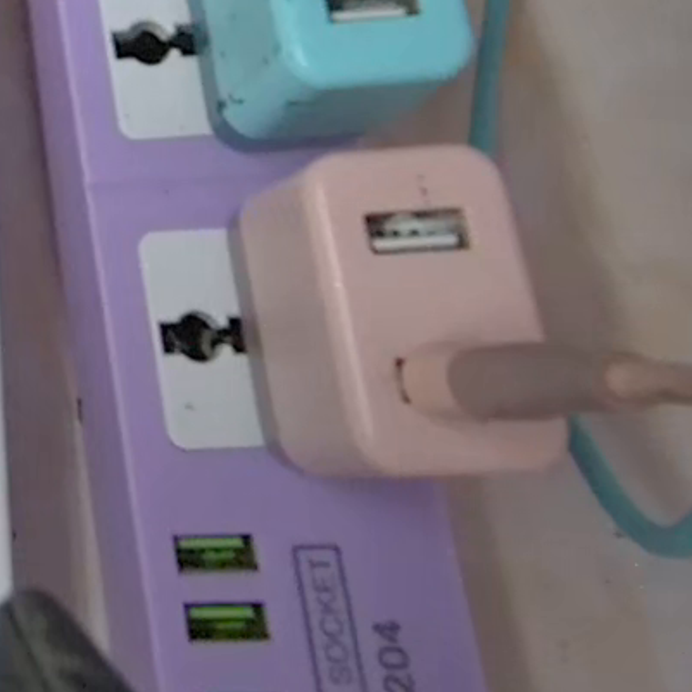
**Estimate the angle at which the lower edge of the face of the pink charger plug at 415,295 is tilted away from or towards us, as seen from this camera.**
Towards by 7°.

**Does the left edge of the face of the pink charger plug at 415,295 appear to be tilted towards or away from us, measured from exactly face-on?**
Towards.

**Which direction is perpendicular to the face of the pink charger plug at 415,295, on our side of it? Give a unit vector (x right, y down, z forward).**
(0.29, -0.07, -0.96)

